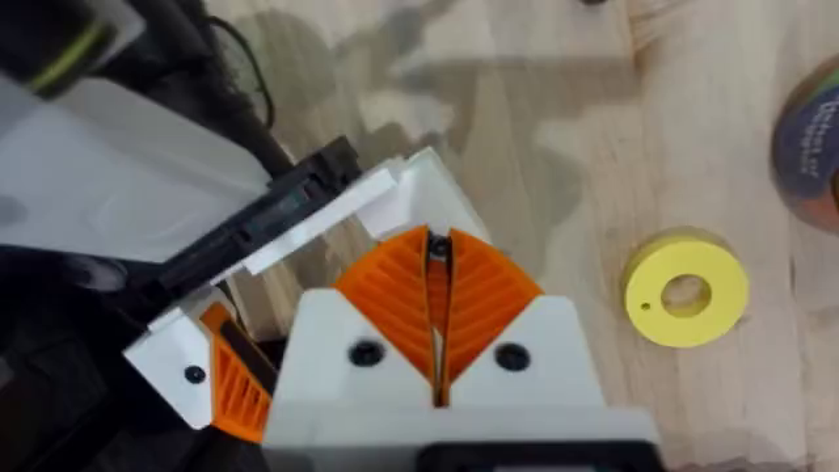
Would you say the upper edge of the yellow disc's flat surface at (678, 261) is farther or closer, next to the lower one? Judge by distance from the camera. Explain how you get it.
Normal (right, down, forward): [-0.11, 0.29, -0.95]
Result: closer
